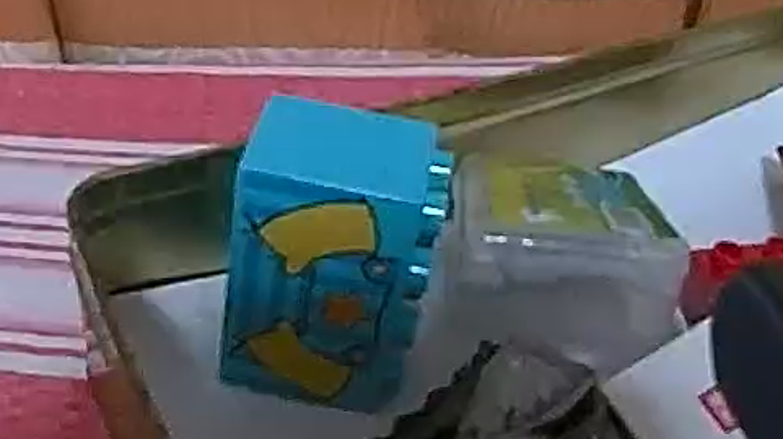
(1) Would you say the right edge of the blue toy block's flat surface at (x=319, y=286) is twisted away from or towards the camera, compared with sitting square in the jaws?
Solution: Towards the camera
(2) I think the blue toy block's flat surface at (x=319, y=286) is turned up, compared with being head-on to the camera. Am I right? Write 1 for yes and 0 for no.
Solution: 0
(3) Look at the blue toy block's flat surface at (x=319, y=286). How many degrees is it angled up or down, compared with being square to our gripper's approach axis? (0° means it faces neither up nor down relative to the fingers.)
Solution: Down by 8°
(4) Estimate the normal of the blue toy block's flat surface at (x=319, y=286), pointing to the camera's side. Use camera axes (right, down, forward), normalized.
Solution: [-0.09, 0.59, -0.81]
